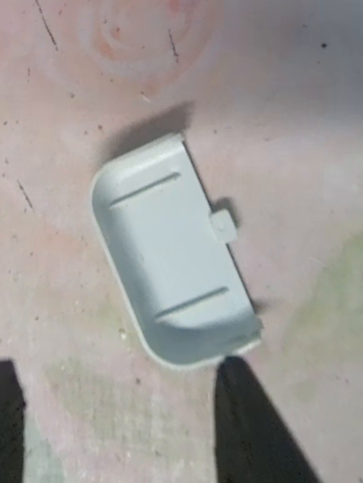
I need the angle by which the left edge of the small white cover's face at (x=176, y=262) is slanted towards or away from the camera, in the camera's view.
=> 5° away
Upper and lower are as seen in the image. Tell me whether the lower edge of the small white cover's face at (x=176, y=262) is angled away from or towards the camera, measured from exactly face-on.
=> away
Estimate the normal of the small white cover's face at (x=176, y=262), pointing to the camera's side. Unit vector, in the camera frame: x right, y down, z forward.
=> (-0.07, 0.27, -0.96)
